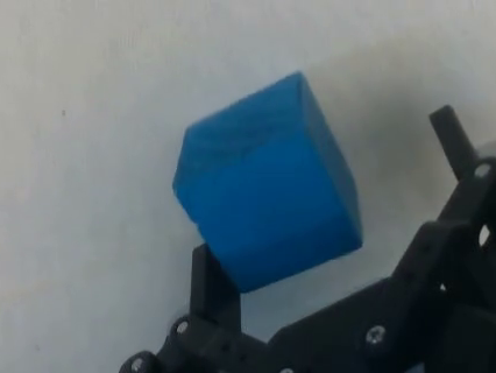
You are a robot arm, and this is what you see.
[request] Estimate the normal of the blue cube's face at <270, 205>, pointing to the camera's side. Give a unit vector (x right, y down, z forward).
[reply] [-0.05, 0.52, -0.85]
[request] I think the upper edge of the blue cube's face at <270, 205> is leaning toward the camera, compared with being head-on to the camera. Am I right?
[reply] yep
